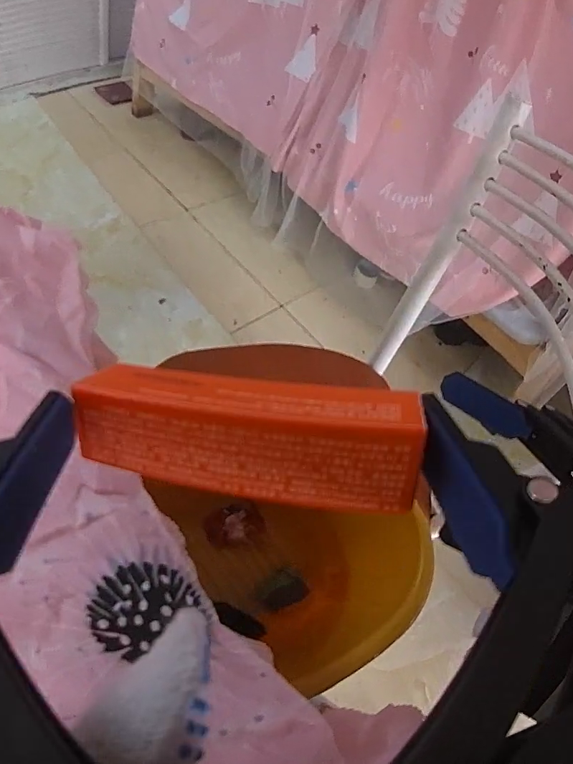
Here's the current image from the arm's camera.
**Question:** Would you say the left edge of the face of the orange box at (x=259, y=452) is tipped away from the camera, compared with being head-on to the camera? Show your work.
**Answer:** Normal (right, down, forward): (-0.15, 0.31, -0.94)
Result: yes

